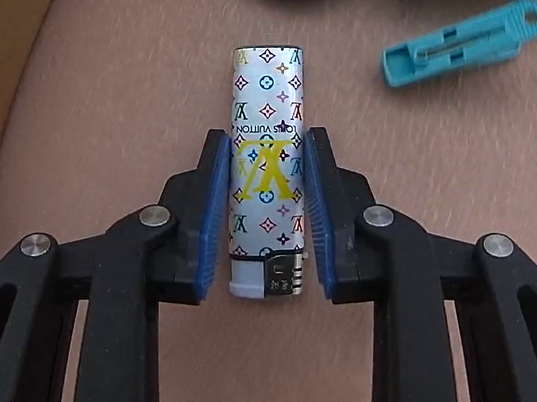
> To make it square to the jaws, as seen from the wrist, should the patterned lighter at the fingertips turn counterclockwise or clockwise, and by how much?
turn it 3° counterclockwise
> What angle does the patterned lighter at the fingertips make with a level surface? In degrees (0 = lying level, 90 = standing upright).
2°
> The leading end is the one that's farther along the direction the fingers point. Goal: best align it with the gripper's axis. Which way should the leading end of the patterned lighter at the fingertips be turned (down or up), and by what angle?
turn it 55° down
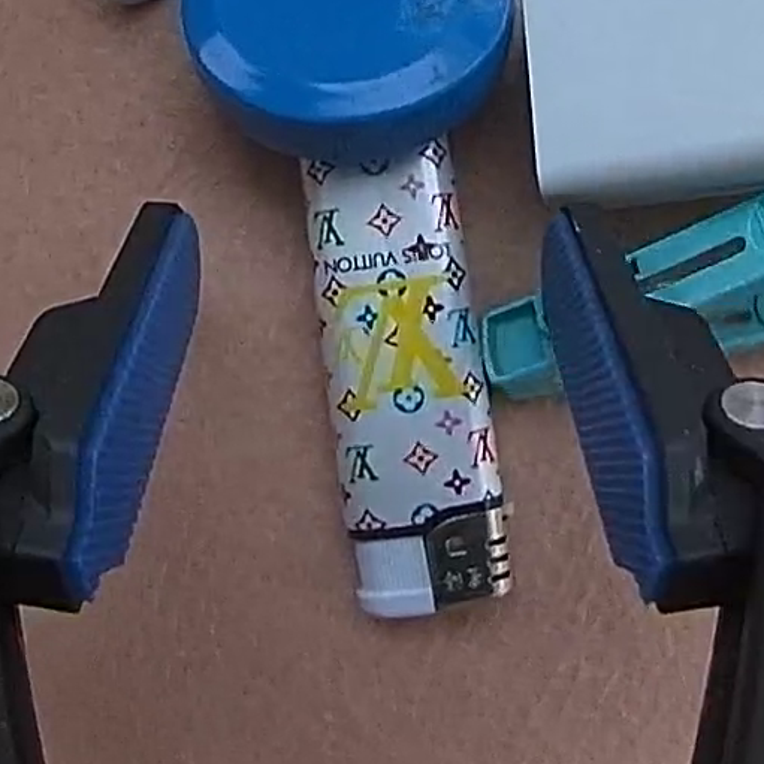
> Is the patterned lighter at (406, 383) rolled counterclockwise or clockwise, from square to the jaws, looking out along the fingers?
counterclockwise
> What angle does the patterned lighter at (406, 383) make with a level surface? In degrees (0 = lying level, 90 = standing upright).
2°
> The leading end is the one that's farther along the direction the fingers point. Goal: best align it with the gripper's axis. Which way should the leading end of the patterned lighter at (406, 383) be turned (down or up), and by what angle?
turn it 56° down
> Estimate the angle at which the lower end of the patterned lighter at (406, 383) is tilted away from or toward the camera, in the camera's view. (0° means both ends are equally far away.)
6° away
